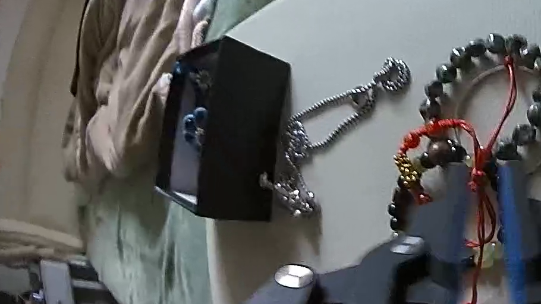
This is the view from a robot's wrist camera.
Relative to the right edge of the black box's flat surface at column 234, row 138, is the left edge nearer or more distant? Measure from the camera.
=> nearer
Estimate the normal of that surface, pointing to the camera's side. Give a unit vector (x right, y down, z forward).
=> (0.56, 0.06, -0.83)
